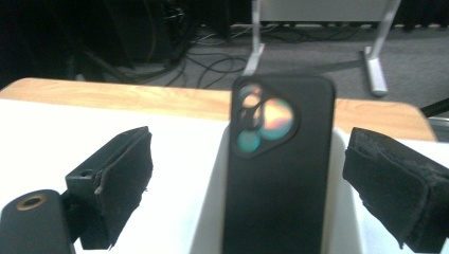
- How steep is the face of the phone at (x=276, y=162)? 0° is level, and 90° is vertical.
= 47°
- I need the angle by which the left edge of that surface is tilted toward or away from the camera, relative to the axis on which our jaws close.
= 14° away
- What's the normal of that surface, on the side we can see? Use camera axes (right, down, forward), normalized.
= (-0.23, 0.05, -0.97)
